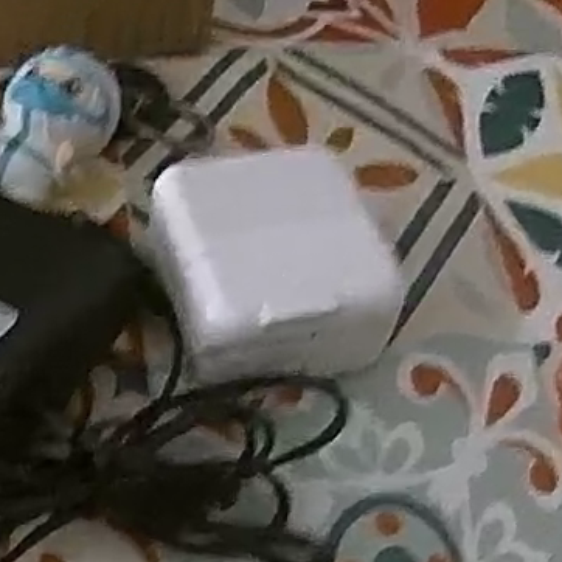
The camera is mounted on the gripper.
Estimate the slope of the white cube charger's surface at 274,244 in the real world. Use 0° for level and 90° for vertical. 1 deg
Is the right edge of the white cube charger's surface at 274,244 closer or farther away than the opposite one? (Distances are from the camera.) farther away
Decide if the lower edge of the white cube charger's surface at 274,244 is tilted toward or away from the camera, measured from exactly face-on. toward
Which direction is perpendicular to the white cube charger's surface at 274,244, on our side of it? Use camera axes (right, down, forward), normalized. x=0.16, y=-0.60, z=-0.78
